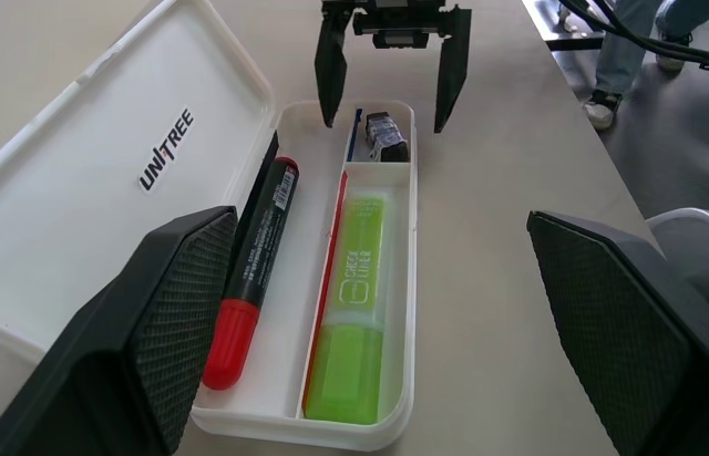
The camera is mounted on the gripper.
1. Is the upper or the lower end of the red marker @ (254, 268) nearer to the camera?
Lower.
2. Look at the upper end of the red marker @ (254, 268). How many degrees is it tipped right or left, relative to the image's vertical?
Right by 17°.
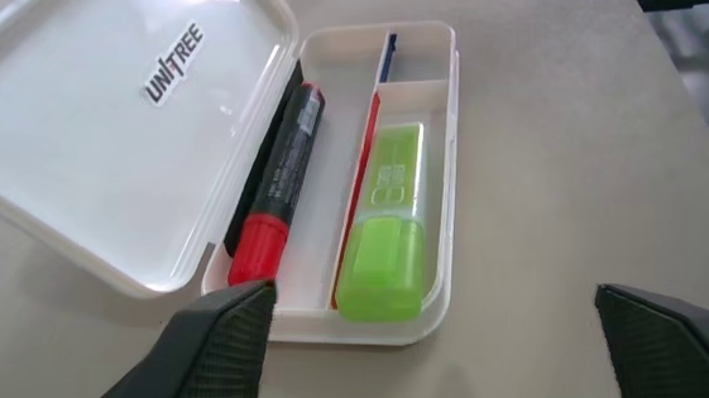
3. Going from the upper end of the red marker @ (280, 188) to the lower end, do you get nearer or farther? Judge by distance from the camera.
Nearer.
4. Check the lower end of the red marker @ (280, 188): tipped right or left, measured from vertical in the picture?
Left.
